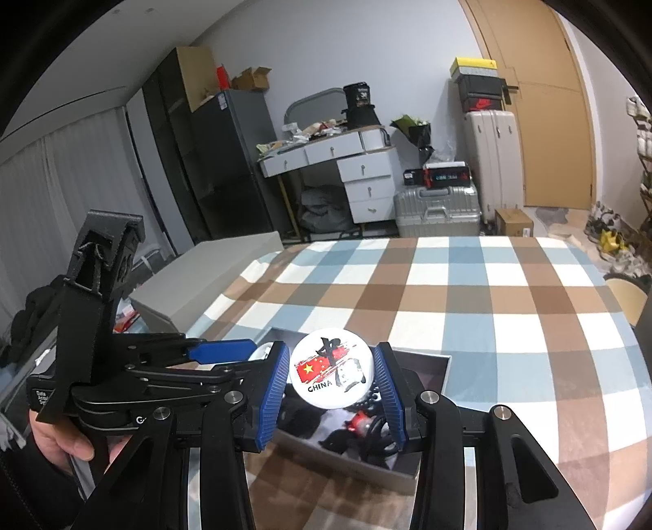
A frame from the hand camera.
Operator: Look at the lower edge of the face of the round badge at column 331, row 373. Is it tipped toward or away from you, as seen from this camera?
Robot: Toward me
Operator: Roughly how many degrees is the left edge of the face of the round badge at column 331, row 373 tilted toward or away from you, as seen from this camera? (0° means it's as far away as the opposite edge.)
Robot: 0°
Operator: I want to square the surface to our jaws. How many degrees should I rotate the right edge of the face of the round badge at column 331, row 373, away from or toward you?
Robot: 0°
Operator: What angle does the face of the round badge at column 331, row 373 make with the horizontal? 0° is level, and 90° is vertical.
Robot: 28°
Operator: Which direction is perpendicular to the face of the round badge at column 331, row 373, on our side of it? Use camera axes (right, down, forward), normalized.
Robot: [-0.01, -0.63, -0.78]
